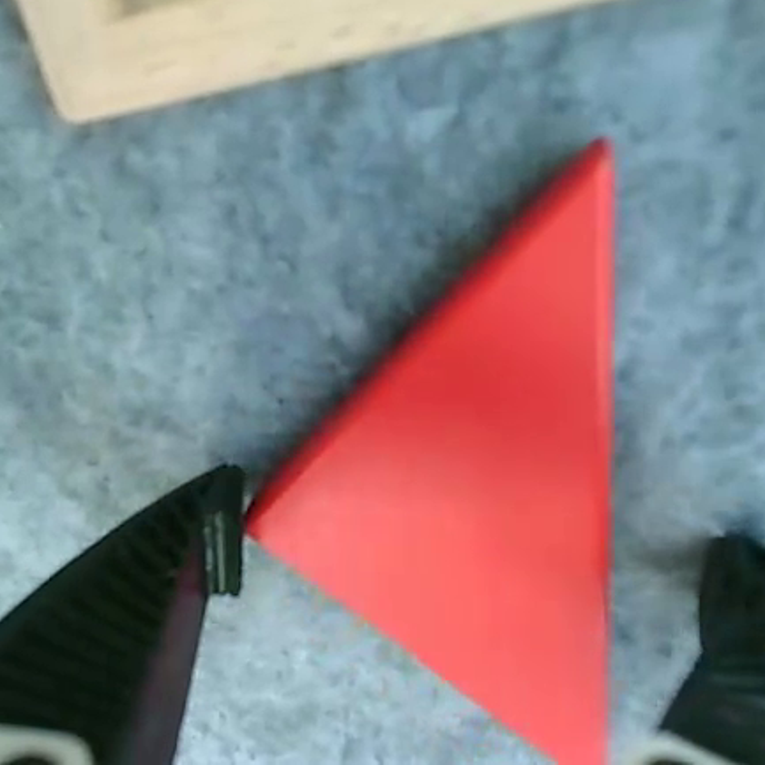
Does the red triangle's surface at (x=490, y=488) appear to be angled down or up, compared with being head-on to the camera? Down.
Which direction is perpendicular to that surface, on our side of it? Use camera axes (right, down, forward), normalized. x=-0.10, y=0.49, z=-0.86
